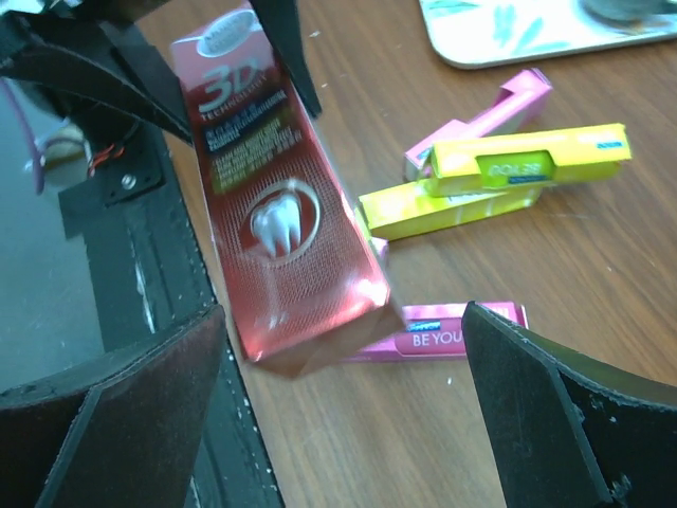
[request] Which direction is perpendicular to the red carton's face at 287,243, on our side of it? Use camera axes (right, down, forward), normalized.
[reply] (-0.36, -0.39, -0.85)
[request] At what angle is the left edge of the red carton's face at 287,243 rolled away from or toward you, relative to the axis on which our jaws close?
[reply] 20 degrees away from me
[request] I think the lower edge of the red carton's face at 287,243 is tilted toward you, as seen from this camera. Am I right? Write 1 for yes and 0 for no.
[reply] 1
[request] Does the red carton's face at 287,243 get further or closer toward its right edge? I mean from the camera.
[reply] closer
